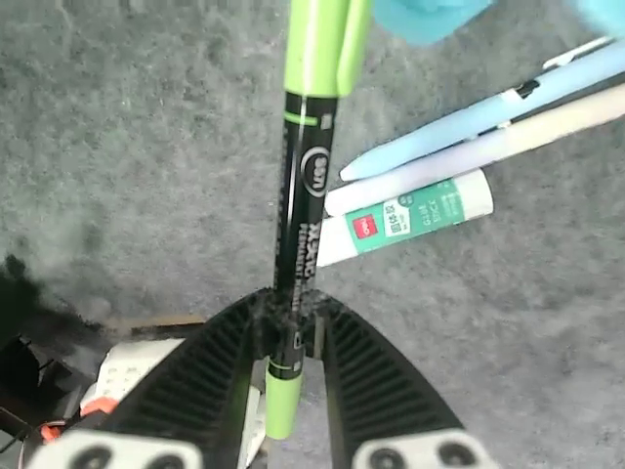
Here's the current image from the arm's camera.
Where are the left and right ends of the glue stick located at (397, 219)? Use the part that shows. (311, 247) and (490, 190)
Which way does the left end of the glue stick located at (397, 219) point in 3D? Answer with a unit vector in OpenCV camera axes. x=-0.92, y=0.30, z=0.25
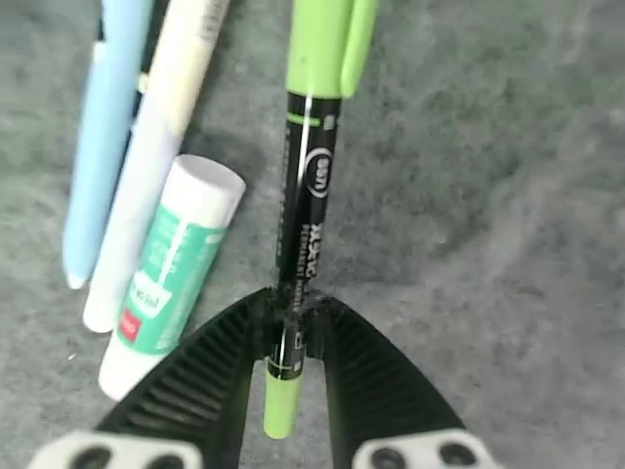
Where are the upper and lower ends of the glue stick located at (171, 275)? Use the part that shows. (219, 164) and (117, 400)
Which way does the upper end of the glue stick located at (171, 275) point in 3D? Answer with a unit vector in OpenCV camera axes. x=0.45, y=-0.82, z=-0.37
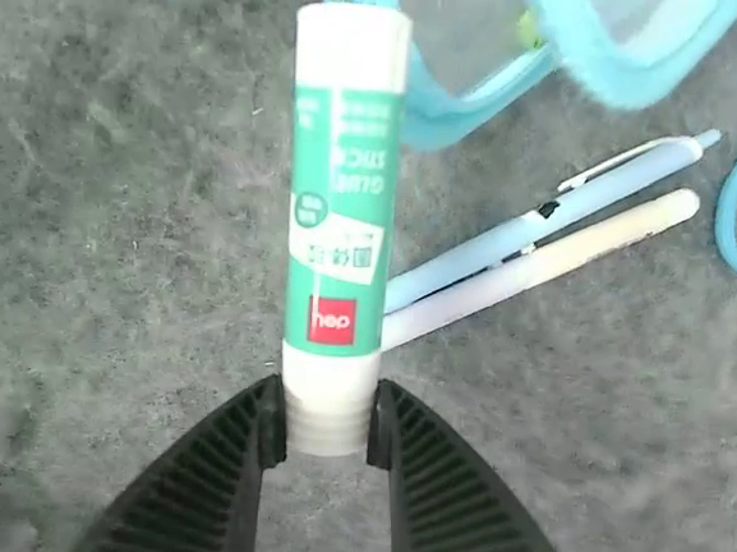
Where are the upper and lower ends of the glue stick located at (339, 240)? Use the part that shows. (356, 3) and (323, 454)
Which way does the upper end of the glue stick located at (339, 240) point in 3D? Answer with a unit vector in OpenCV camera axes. x=0.09, y=-0.95, z=-0.30
